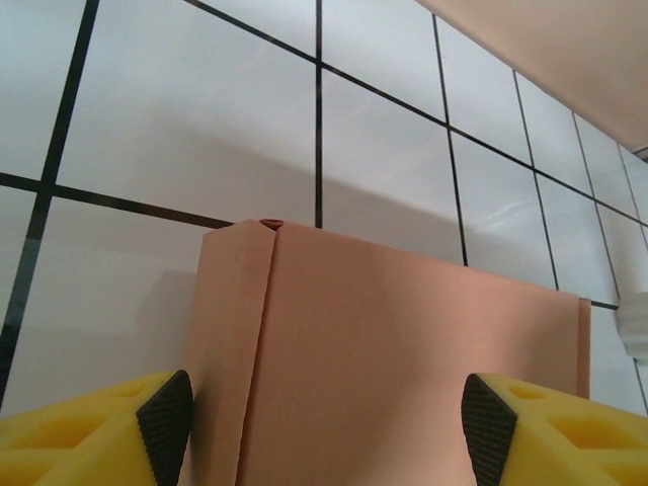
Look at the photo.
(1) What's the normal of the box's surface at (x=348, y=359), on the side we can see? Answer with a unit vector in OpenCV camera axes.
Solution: (0.55, -0.10, -0.83)
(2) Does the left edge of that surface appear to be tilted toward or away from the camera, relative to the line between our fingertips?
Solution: toward the camera
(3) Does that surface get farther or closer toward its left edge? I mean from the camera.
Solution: closer
